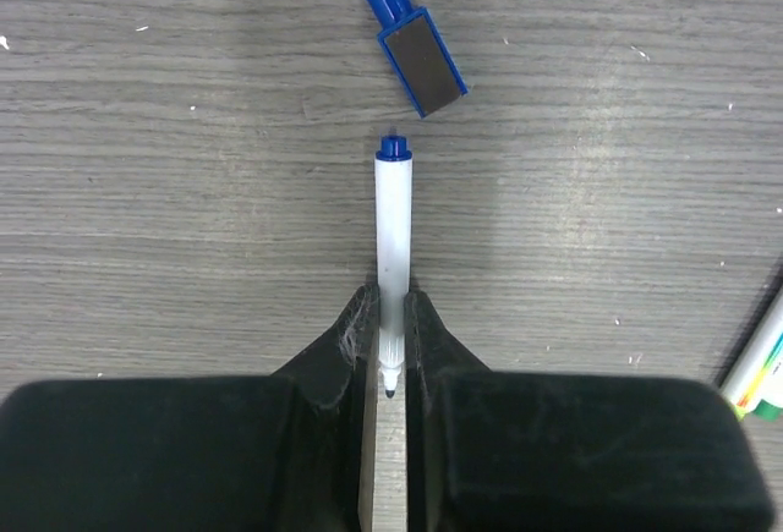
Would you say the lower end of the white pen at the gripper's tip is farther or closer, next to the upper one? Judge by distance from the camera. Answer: Farther.
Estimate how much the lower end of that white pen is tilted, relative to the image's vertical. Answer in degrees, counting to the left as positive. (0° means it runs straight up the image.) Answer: 1
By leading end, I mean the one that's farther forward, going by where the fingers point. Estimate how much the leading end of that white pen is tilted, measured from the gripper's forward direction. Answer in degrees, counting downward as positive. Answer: -68
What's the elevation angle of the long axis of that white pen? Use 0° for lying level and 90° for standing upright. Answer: 4°.
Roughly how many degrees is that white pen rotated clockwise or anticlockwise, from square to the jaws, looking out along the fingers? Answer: 0°.
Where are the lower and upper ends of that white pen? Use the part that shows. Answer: (391, 396) and (396, 135)
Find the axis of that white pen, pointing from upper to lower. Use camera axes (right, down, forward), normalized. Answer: (-0.01, 0.85, 0.52)
